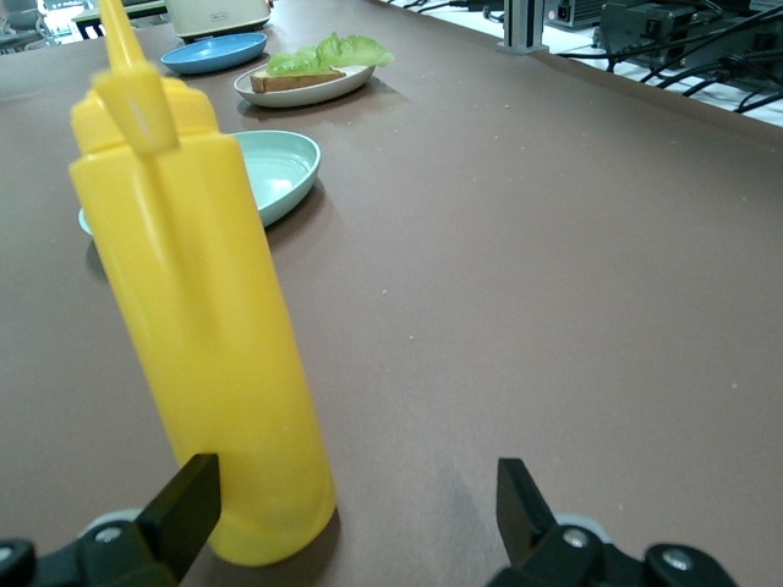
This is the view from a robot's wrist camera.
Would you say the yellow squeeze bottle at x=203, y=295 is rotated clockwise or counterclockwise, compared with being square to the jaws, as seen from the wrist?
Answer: Counterclockwise.
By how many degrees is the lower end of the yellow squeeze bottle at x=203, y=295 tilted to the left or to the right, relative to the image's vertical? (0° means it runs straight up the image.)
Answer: 20° to the right.
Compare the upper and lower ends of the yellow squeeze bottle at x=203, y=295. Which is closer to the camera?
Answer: The upper end.
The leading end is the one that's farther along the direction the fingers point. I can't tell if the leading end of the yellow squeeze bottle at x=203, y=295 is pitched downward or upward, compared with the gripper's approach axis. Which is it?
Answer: Downward.
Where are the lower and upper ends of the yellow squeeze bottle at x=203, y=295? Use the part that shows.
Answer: x=299, y=549 and x=94, y=1
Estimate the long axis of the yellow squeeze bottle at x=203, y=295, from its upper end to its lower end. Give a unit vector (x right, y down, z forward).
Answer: (0.19, 0.91, 0.36)
